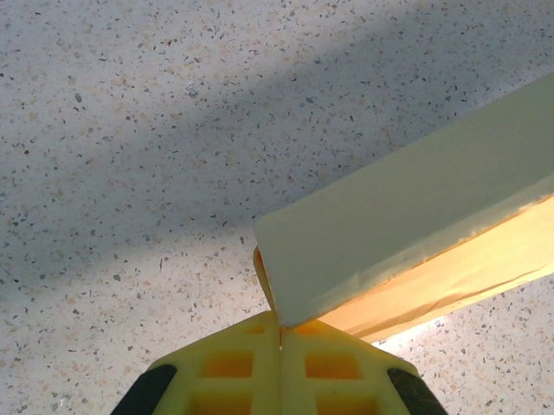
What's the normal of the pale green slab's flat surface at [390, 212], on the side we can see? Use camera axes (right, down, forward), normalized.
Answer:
x=-0.34, y=-0.67, z=-0.66
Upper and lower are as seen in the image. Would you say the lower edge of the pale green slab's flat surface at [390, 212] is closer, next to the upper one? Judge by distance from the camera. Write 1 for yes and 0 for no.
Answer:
1
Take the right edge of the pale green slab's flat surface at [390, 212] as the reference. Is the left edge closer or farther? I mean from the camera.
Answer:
Farther.
